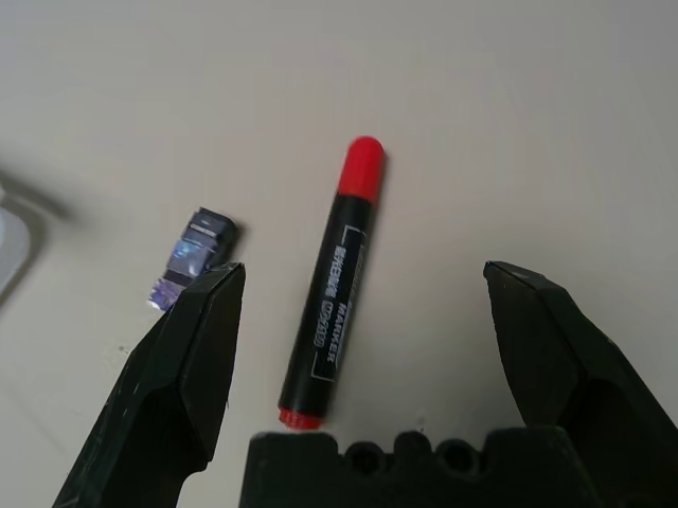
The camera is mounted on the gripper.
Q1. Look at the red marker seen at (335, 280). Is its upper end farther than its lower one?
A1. Yep

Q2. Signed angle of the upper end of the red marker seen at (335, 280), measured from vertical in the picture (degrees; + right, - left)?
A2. 15

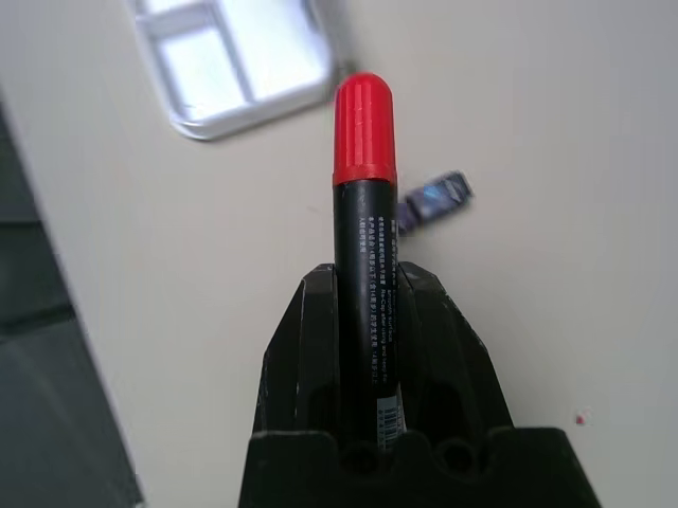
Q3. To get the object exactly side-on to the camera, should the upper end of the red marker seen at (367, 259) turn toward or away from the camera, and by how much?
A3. Turn it 6° toward the camera

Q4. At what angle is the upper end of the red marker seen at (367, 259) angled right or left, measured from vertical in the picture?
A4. 2° left

